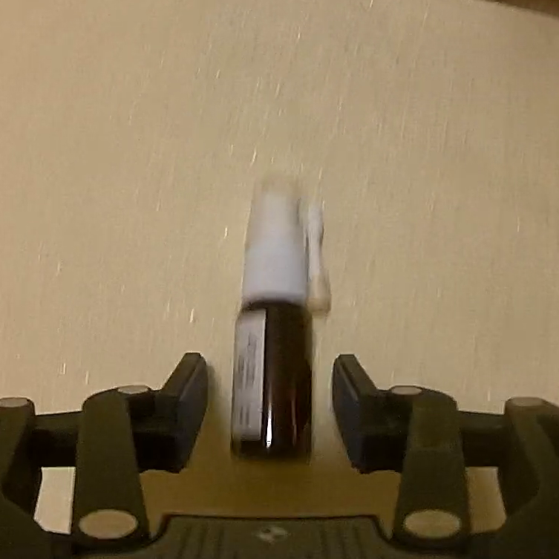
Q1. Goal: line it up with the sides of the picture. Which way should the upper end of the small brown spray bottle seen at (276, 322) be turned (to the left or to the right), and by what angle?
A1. turn it 5° left

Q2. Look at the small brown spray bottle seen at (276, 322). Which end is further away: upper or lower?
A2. upper

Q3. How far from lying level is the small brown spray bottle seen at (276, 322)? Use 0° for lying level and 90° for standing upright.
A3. 8°

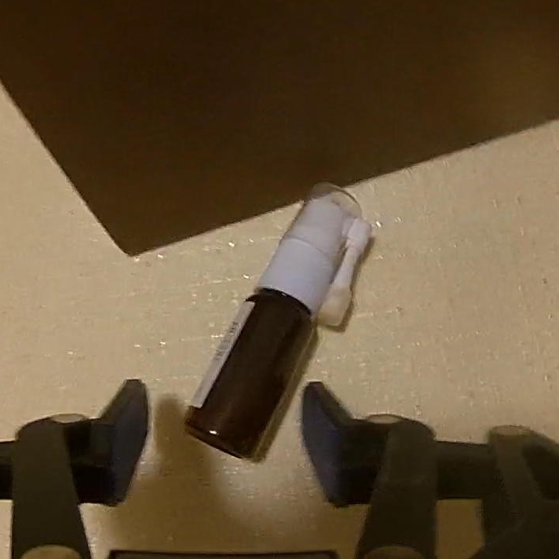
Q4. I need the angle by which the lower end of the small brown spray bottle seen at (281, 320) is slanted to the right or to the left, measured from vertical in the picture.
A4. 29° left

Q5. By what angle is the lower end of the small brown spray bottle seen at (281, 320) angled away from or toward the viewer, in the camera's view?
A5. 21° toward

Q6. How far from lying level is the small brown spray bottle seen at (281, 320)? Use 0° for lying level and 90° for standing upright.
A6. 4°

